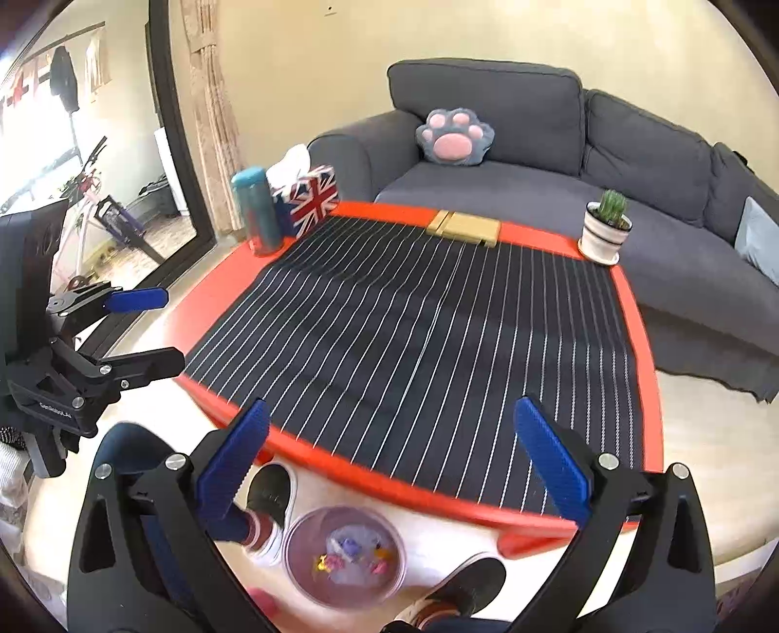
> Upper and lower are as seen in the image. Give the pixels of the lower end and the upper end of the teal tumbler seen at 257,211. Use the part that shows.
269,253 and 247,168
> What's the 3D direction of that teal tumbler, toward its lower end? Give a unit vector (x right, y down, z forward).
(0.04, 0.73, 0.68)
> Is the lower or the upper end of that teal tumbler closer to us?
Upper
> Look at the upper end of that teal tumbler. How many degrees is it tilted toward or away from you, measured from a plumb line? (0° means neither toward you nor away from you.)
Away by 1 degree
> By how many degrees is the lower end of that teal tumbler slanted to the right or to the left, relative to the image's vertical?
Right by 15 degrees
